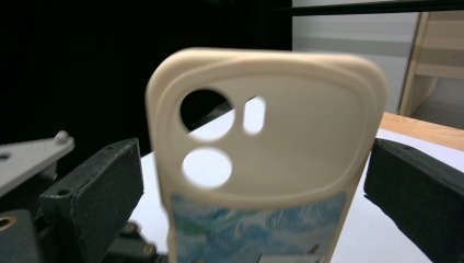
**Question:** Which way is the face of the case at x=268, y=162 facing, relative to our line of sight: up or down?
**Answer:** Down

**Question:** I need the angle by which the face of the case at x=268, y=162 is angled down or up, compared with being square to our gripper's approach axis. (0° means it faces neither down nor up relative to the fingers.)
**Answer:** 8 degrees down

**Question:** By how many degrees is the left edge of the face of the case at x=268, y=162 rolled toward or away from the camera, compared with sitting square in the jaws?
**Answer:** 0 degrees

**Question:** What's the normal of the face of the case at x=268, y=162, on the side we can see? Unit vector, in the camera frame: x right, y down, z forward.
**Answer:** x=0.01, y=0.43, z=-0.90

